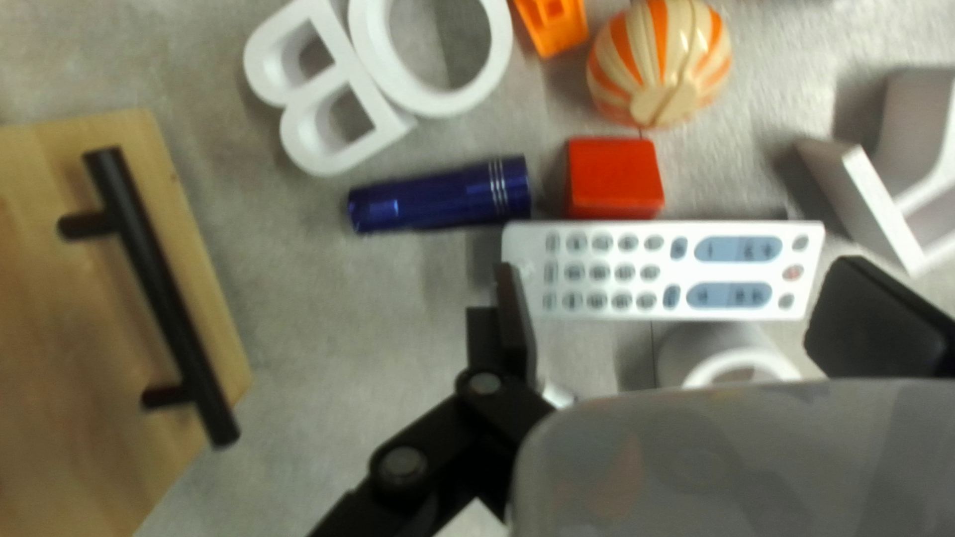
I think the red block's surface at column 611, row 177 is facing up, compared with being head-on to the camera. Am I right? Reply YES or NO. YES
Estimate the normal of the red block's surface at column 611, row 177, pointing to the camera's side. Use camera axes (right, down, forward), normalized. x=-0.04, y=-0.46, z=-0.89
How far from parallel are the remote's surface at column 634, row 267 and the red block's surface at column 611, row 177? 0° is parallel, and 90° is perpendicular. 46 degrees
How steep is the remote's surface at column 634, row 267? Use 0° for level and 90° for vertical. 3 degrees
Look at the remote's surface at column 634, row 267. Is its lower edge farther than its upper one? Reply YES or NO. YES
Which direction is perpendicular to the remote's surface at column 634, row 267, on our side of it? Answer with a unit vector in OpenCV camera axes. x=-0.04, y=0.33, z=-0.94
